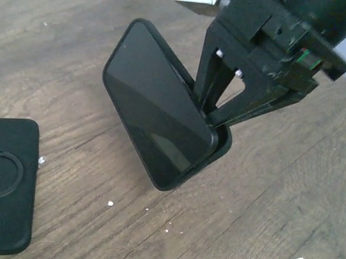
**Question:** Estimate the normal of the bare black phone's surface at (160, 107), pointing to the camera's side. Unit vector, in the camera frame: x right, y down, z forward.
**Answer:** x=-0.62, y=-0.06, z=-0.78

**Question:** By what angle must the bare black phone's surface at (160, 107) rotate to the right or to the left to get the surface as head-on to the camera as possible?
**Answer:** turn it 41° right

